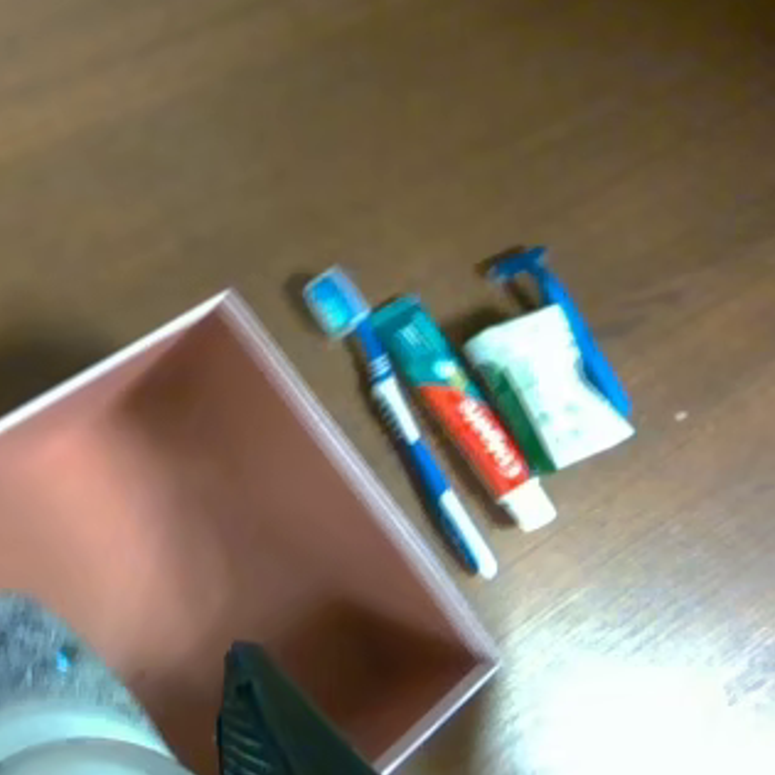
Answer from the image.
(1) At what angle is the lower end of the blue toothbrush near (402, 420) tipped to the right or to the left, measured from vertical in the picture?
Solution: 28° right.
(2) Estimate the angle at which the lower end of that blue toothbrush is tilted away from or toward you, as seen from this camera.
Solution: 5° toward.
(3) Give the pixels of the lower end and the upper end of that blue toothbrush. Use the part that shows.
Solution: (484, 579) and (324, 272)
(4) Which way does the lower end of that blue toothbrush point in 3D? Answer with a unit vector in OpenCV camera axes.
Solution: x=0.44, y=0.89, z=-0.13
